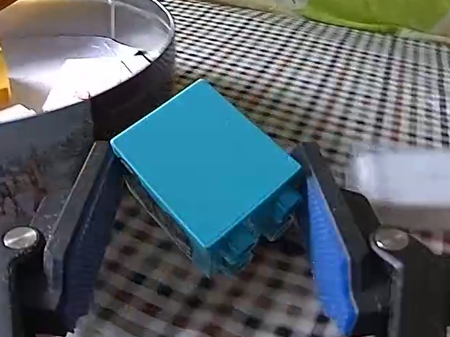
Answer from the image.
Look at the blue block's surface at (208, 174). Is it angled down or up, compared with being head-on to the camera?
Up
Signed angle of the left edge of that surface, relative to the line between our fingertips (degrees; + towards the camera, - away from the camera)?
-3
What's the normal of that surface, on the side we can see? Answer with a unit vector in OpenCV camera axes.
[-0.01, -0.44, -0.90]
